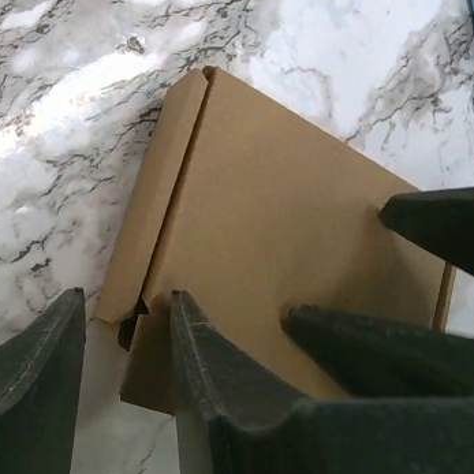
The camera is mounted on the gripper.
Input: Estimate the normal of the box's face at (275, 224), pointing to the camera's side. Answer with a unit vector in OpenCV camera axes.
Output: x=0.58, y=-0.07, z=-0.81
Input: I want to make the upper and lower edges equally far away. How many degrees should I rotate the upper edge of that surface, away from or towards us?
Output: Turn it towards us by 7 degrees
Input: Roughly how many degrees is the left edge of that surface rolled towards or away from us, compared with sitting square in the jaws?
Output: Towards us by 26 degrees
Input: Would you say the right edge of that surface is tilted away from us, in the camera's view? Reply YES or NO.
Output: YES
